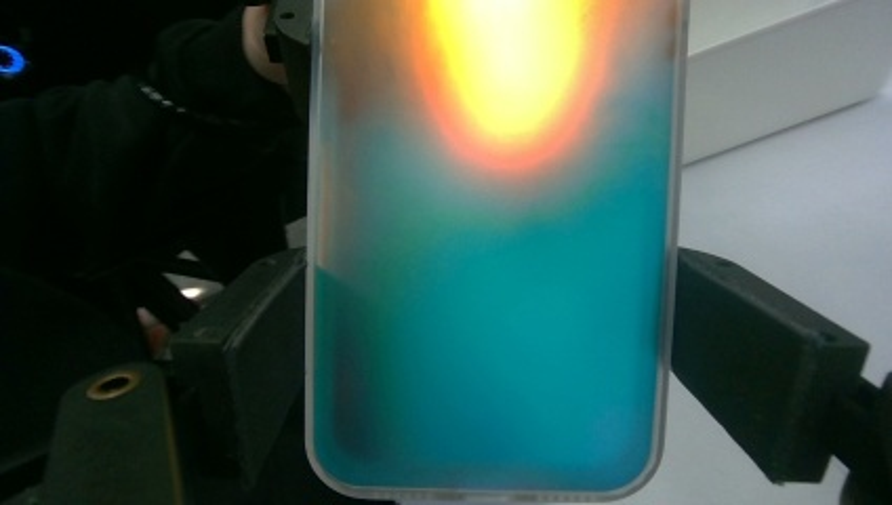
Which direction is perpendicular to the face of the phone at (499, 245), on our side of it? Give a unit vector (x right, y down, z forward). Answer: x=0.02, y=-0.04, z=-1.00
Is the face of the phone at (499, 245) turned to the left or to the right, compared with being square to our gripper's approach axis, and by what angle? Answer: 1° right.
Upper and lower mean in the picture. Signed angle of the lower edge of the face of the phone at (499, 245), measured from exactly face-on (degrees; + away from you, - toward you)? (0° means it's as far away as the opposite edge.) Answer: -3
